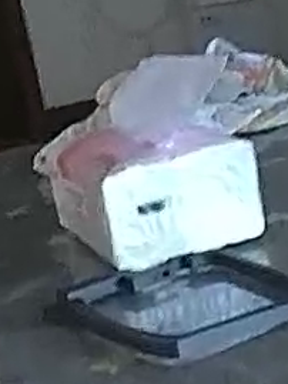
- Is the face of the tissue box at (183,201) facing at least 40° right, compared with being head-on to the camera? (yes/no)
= No
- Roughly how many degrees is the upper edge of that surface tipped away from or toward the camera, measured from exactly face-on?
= 0°
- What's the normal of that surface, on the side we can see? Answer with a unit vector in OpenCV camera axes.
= (0.26, -0.01, -0.96)
